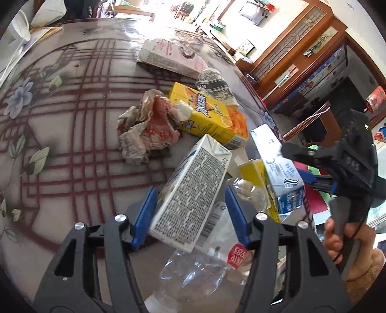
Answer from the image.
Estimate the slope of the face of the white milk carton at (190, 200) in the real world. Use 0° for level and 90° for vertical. 5°
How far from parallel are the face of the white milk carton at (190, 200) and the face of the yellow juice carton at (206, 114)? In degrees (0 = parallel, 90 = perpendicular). 4°
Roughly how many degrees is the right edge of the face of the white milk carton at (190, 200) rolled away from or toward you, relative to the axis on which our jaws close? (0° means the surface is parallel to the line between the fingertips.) 29° away
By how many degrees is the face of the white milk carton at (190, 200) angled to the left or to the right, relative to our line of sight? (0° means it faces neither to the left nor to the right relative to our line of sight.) 30° right
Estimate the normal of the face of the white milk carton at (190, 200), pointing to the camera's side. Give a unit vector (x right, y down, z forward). [0.50, -0.36, -0.79]
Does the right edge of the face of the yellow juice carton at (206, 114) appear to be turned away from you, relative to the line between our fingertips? yes
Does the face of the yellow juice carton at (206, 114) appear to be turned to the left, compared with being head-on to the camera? no
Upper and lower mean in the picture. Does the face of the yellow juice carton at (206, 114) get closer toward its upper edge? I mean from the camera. no
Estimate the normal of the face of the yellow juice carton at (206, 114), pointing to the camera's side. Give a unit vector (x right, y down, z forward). [0.46, -0.41, -0.78]
